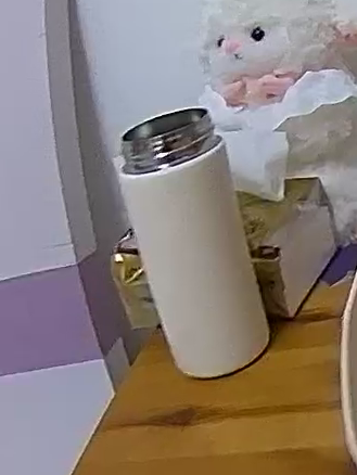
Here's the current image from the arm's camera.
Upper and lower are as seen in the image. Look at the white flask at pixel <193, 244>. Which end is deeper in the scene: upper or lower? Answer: lower
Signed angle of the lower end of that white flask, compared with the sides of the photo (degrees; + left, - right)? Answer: -13
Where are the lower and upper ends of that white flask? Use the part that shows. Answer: <228, 374> and <166, 113>
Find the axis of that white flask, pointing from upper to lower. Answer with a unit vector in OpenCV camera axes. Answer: (0.26, 0.90, 0.35)
